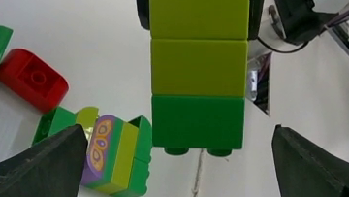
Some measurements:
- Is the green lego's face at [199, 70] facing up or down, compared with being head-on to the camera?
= down
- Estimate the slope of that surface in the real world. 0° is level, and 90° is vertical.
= 62 degrees
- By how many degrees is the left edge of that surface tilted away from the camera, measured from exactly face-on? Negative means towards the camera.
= 1
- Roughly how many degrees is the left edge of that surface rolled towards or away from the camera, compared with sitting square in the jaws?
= 2 degrees away from the camera
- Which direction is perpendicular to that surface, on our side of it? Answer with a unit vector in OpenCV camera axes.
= [-0.09, 0.29, -0.95]
